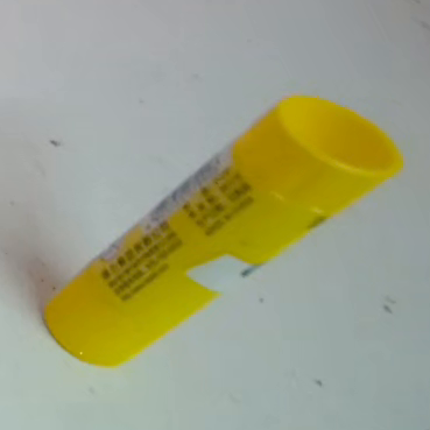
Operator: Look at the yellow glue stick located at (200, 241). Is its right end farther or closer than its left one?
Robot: Closer.
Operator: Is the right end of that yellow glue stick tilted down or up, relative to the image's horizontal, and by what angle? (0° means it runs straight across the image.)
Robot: 38 degrees up.
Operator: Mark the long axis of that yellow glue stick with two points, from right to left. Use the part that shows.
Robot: (360, 116) and (64, 348)
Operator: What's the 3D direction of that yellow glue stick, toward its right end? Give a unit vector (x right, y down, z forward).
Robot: x=0.58, y=-0.62, z=-0.53
